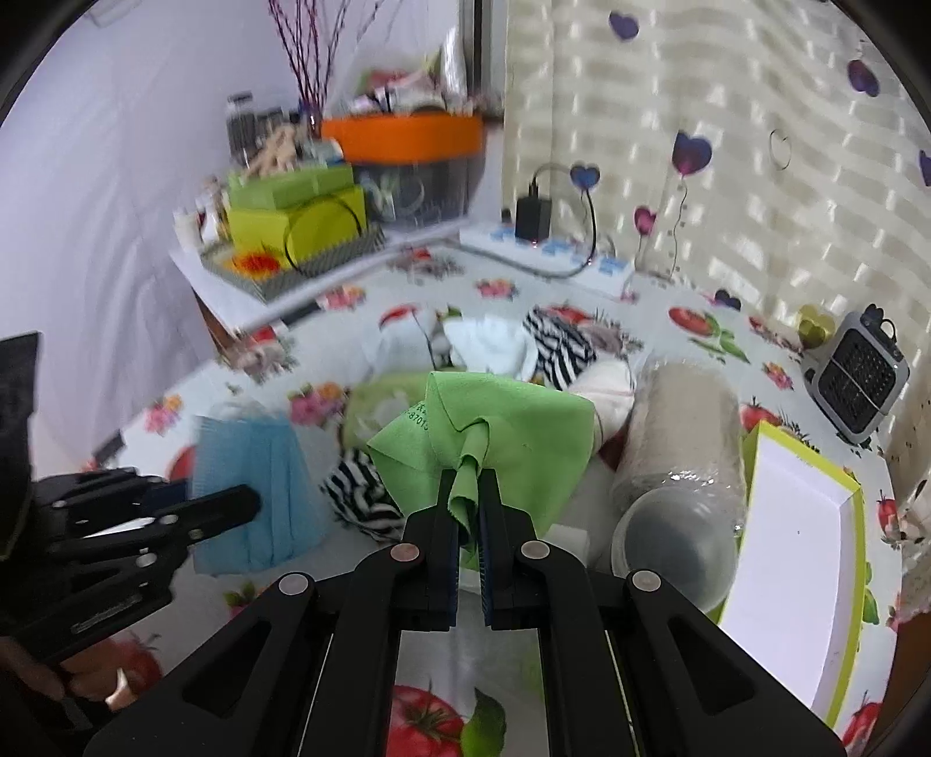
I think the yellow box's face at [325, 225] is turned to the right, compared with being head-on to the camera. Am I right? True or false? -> true
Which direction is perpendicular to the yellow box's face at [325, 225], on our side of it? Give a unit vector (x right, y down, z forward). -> [0.86, 0.26, -0.44]
